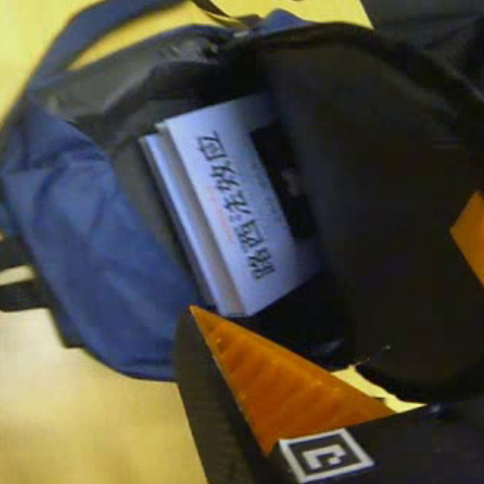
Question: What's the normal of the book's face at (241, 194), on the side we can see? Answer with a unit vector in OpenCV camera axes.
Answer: x=0.49, y=0.02, z=-0.87

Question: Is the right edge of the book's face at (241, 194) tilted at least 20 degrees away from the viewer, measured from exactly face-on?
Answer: Yes

